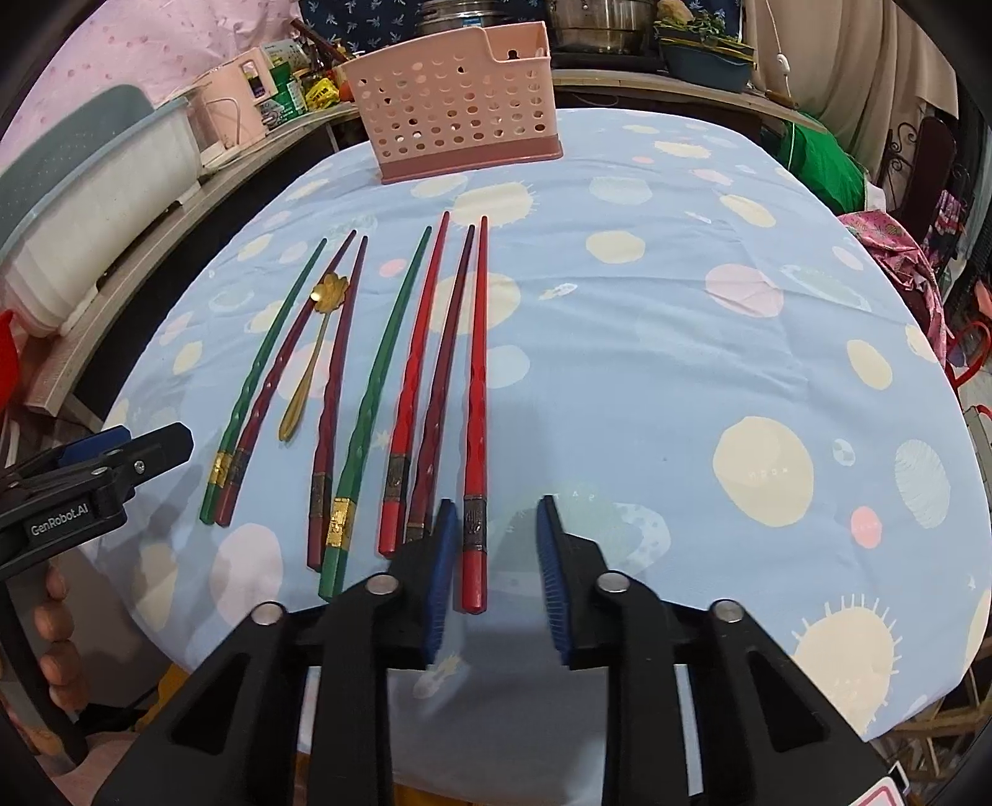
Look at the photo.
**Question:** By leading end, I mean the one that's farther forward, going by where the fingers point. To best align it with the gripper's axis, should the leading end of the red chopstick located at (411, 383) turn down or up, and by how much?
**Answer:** Turn it down by 42°

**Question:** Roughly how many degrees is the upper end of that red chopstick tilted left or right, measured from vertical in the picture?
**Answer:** Right by 9°

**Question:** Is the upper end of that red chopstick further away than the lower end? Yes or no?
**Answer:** Yes

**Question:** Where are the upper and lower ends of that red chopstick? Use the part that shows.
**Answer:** (446, 211) and (389, 557)

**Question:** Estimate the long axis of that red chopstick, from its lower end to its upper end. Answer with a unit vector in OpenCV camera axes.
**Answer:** (0.00, -0.81, 0.58)

